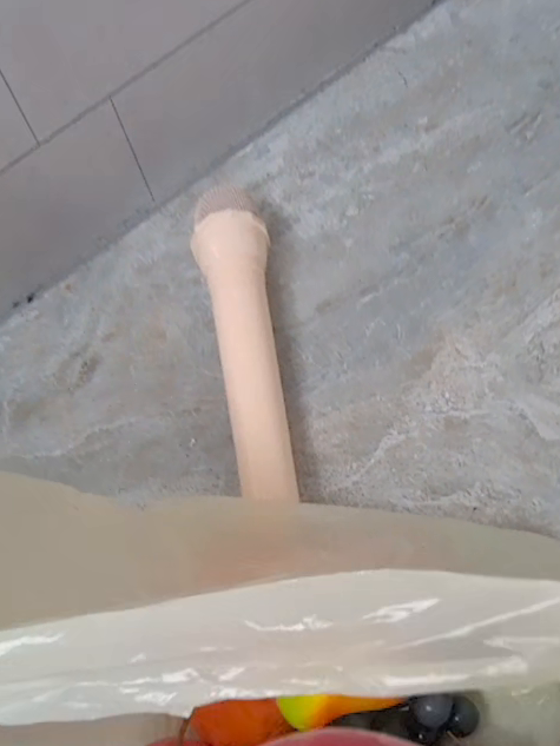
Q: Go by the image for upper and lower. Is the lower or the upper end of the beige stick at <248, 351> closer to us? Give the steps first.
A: Ends: upper <221, 186>; lower <272, 505>
Axis, lower to upper (right, down, forward): (-0.16, -0.87, 0.47)
Result: the lower end
